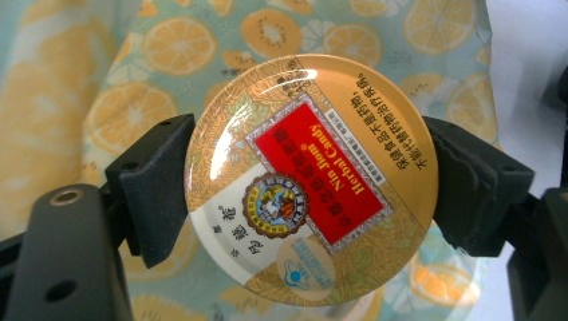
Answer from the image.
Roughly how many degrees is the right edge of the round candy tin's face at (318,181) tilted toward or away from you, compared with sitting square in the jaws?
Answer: toward by 1°
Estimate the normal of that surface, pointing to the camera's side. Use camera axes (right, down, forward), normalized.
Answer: x=-0.02, y=0.00, z=-1.00
